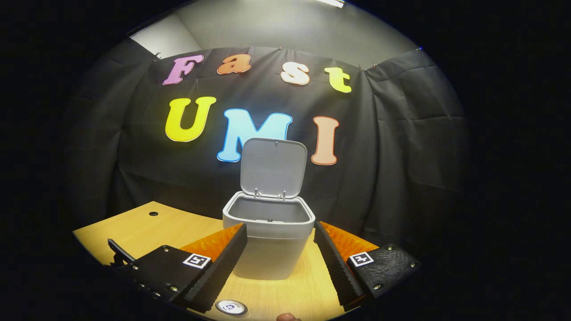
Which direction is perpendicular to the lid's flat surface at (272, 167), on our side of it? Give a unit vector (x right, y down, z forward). x=0.19, y=0.18, z=-0.97
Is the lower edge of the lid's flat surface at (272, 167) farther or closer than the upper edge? Farther.
